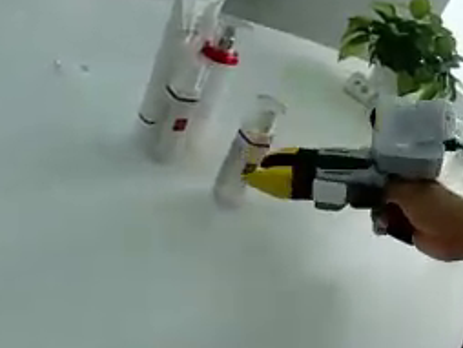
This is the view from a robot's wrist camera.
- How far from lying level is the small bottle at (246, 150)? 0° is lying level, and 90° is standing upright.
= 85 deg
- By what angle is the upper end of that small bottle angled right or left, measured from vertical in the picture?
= 26 deg right
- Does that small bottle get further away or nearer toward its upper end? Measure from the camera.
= nearer
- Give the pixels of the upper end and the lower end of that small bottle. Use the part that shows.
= (272, 97) and (220, 204)
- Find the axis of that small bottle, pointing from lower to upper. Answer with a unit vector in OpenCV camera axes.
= (0.39, -0.81, -0.45)
